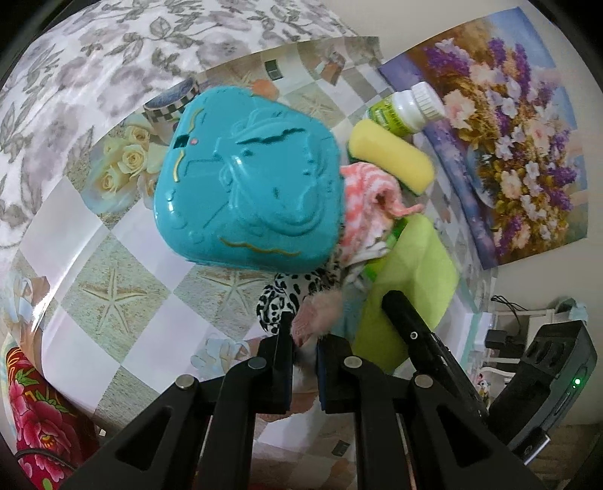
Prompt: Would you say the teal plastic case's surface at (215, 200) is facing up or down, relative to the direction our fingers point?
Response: up

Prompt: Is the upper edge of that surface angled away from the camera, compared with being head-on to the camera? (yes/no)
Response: yes

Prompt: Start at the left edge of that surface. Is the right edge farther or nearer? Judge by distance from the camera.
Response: farther

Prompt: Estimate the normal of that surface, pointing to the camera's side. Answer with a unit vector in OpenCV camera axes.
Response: [0.50, -0.07, -0.87]

